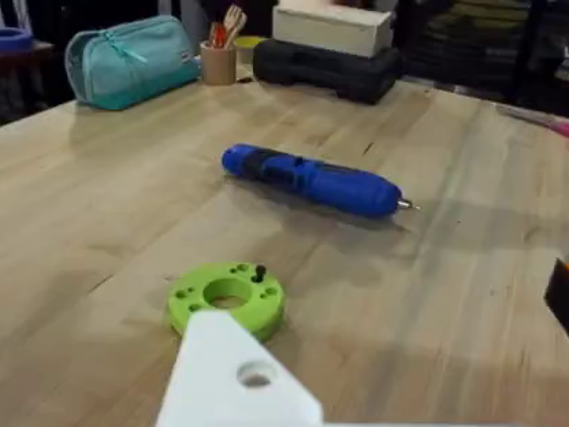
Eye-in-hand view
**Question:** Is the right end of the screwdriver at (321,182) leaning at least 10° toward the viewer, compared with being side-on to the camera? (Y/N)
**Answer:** Y

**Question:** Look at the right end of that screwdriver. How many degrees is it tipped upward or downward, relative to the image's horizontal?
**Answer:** Down by 16°

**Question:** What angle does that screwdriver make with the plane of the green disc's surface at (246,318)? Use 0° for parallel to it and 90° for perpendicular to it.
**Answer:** 0°

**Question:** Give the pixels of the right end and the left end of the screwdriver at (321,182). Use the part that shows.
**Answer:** (418,209) and (223,154)

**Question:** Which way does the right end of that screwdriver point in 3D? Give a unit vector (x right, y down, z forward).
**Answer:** [0.88, 0.27, -0.39]

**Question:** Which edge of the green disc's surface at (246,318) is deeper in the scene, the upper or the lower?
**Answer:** Upper

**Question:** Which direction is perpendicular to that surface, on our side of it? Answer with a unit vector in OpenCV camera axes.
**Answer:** [0.03, -0.85, -0.52]

